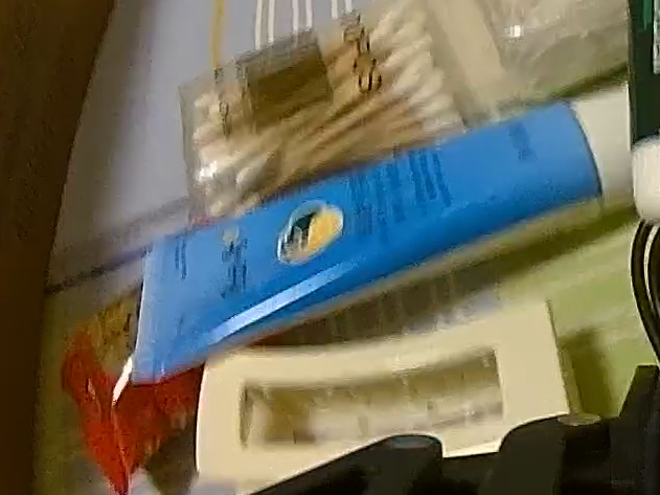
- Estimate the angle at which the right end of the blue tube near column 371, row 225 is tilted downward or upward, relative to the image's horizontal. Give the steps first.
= Ends: right column 636, row 123; left column 115, row 333
Result: 22 deg up
